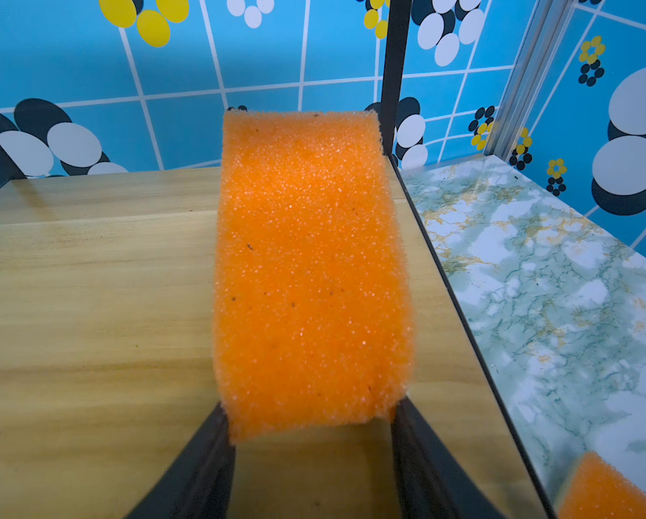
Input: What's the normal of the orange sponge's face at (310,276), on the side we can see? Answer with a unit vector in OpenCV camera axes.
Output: x=0.12, y=-0.37, z=-0.92
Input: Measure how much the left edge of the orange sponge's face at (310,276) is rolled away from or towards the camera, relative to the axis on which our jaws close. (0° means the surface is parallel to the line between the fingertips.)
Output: 5 degrees towards the camera
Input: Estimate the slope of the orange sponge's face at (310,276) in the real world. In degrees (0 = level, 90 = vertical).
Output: 22 degrees
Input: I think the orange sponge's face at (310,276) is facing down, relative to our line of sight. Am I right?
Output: No
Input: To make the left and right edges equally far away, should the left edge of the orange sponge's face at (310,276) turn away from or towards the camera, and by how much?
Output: Turn it 5 degrees away from the camera
